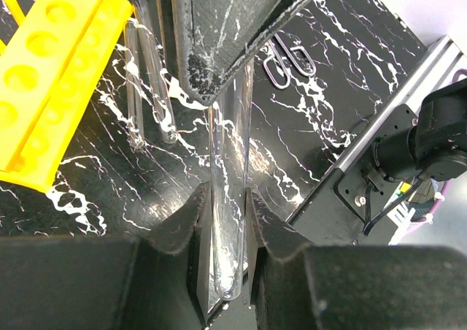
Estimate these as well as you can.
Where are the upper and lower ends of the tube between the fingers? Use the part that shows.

<231, 60> and <228, 299>

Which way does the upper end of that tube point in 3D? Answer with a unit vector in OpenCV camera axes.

[0.02, -0.89, -0.45]

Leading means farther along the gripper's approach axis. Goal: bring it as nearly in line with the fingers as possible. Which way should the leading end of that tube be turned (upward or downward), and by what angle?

Turn it 66° downward

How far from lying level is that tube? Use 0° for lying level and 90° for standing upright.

38°

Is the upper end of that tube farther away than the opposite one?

Nope

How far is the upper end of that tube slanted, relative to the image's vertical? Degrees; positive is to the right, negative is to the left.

1

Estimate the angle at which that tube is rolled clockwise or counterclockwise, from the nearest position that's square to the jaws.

0°

